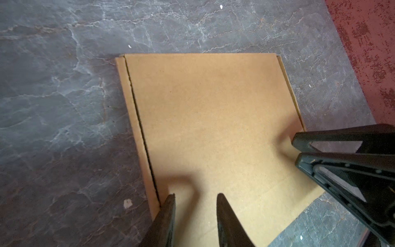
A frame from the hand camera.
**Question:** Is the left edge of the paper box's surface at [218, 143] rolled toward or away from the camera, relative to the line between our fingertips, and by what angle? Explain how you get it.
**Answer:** Normal (right, down, forward): x=0.40, y=-0.23, z=-0.89
Line between the fingertips: x=1.00, y=0.00, z=0.02
Result: 22 degrees toward

